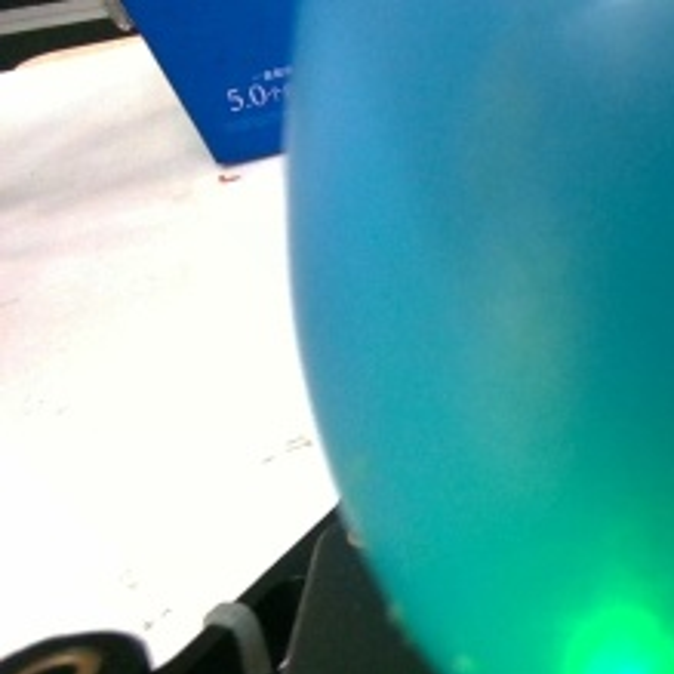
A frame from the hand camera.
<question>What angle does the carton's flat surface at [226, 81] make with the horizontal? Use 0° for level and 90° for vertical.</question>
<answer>89 degrees</answer>
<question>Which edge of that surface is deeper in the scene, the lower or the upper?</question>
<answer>lower</answer>
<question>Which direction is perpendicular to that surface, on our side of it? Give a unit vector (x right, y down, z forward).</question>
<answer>[0.08, 0.62, -0.78]</answer>
